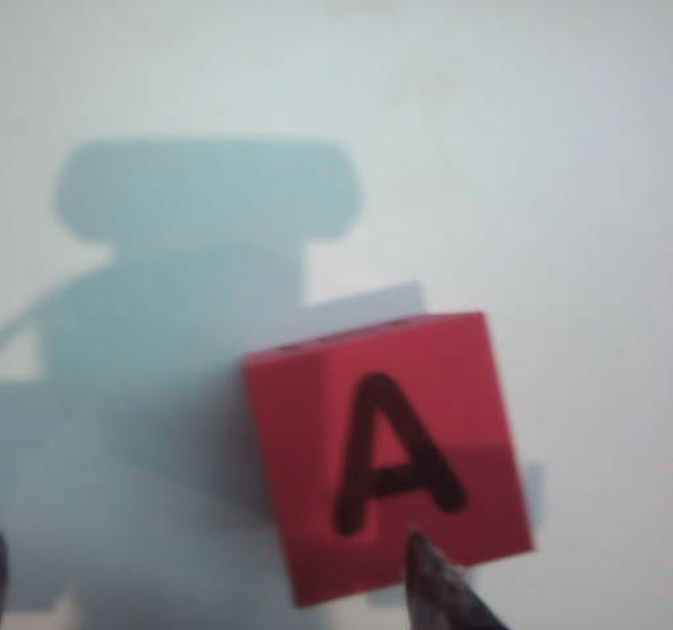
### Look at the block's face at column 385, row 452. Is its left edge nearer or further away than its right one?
nearer

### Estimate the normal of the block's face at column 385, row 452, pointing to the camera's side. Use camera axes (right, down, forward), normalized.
x=0.16, y=0.00, z=-0.99

